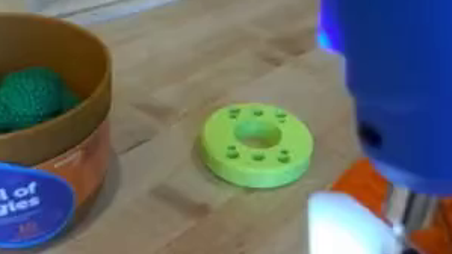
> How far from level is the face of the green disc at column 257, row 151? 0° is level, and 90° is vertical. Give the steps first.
Normal (right, down, forward): x=0.04, y=-0.78, z=-0.62
Up: x=0.07, y=-0.80, z=-0.60
Result: 2 degrees
